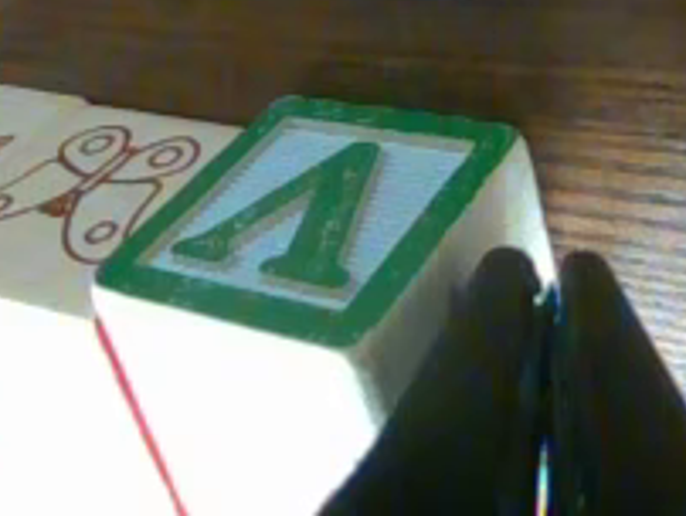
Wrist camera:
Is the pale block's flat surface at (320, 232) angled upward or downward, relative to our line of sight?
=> upward
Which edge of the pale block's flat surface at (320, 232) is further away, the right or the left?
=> the left edge
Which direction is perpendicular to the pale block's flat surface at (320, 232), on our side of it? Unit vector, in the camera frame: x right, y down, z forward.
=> [-0.23, -0.74, -0.63]
